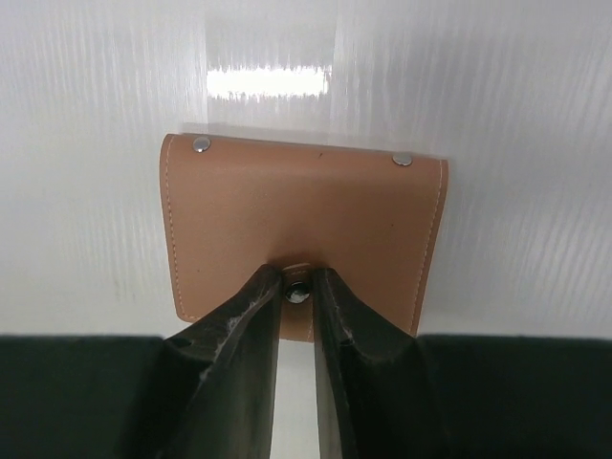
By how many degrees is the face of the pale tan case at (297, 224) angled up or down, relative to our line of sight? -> 19° down
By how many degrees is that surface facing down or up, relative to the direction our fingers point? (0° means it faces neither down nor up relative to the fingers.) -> 30° up
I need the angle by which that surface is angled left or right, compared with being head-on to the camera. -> 6° left
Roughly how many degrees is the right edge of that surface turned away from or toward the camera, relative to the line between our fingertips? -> 4° toward the camera
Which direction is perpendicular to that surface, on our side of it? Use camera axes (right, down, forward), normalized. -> (-0.07, 0.34, -0.94)
